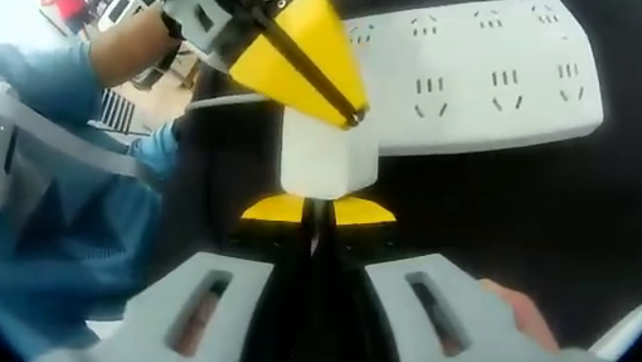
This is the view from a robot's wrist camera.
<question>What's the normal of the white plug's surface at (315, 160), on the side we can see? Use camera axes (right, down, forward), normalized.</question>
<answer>x=-0.30, y=-0.01, z=-0.95</answer>
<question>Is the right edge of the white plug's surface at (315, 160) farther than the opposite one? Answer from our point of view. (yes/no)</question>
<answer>No.</answer>
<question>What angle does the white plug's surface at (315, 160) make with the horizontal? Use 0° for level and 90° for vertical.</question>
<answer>12°.</answer>
